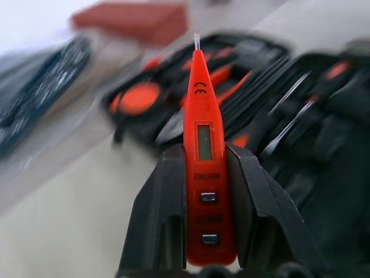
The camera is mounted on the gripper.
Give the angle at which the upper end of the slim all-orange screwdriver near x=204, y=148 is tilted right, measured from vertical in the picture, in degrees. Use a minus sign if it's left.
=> -4
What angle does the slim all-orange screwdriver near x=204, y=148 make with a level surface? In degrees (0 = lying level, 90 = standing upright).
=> 14°.
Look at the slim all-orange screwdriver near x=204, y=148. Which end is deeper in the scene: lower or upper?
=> Upper.
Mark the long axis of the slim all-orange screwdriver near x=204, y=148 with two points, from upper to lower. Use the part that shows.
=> x=196, y=36 and x=213, y=265
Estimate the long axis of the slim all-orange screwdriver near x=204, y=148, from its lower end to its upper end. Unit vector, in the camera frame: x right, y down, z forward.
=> x=-0.03, y=-0.89, z=0.46
